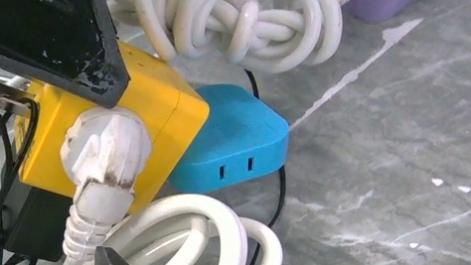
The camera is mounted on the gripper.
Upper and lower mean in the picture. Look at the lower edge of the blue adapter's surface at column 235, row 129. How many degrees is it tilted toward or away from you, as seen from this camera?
toward by 51 degrees
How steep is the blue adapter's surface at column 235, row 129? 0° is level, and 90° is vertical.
23 degrees
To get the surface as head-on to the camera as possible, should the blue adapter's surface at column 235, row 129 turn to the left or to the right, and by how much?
turn it left by 4 degrees
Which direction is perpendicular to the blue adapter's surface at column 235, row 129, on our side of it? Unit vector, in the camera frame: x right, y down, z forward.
[0.05, -0.77, -0.64]
